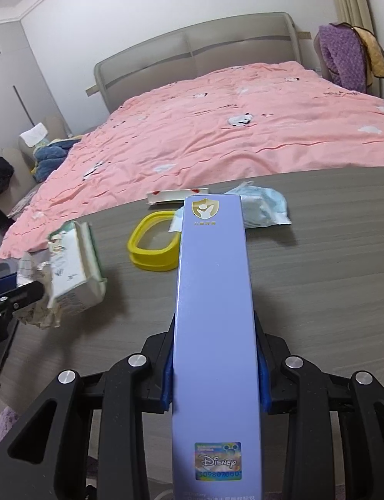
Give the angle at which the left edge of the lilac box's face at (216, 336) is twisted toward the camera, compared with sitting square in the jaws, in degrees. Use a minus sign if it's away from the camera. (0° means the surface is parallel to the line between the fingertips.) -2
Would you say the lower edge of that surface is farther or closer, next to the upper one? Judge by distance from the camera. closer
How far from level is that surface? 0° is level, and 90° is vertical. 14 degrees
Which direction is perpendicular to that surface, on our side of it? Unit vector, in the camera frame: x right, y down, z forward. x=-0.12, y=-0.57, z=-0.81
